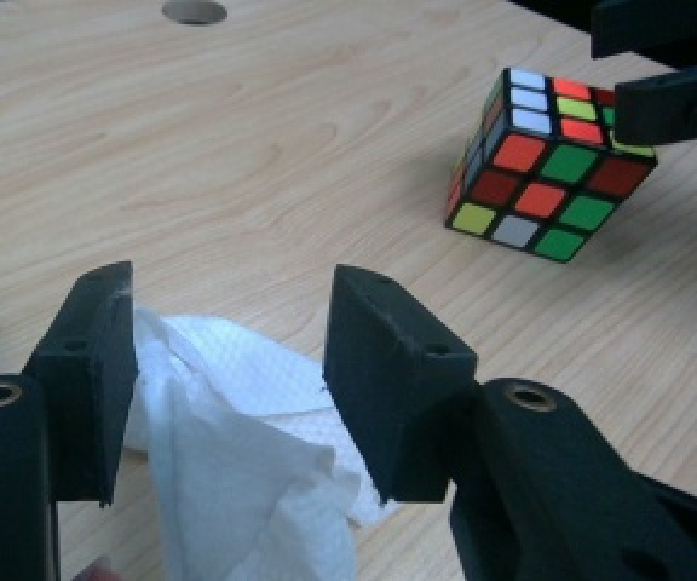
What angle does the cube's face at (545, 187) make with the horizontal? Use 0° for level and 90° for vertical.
90°
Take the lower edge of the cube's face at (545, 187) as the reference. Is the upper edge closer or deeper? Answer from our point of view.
closer
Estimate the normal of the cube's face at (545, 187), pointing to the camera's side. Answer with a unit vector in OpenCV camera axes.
[-0.16, 0.70, -0.69]
